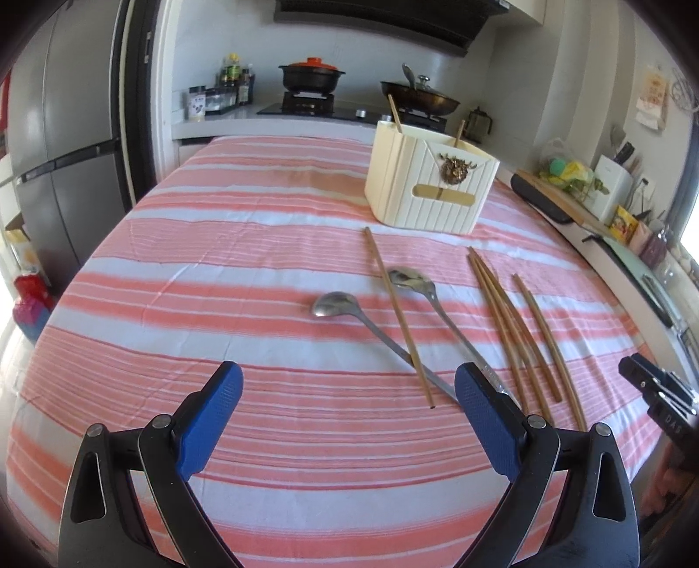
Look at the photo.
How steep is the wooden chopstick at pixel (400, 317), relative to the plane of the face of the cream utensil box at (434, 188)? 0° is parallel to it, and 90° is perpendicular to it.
86 degrees
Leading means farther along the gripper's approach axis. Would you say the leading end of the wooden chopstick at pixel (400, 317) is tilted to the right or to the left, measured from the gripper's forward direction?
left
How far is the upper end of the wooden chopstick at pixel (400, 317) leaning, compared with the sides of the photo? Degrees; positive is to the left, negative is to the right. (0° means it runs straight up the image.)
20
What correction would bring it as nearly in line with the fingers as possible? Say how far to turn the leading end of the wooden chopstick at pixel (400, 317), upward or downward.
turn it down by 31 degrees
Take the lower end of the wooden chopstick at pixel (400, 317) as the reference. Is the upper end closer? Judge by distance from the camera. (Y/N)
N
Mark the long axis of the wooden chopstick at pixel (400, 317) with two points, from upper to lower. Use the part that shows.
(365, 227) and (432, 408)
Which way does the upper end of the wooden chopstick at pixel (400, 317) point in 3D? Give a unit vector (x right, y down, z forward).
x=-0.18, y=-0.70, z=0.70
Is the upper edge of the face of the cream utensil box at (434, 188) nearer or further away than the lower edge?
nearer
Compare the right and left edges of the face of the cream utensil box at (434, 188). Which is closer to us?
left
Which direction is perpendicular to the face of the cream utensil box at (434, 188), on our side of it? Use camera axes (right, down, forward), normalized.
x=0.12, y=0.68, z=-0.73
